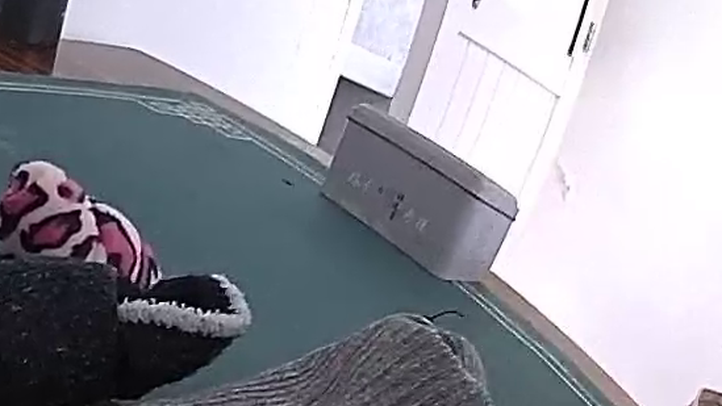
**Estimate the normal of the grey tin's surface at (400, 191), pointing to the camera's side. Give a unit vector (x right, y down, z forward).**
[-0.52, -0.04, -0.85]

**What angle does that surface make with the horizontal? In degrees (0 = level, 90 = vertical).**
90 degrees.

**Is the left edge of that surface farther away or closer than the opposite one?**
Farther away.

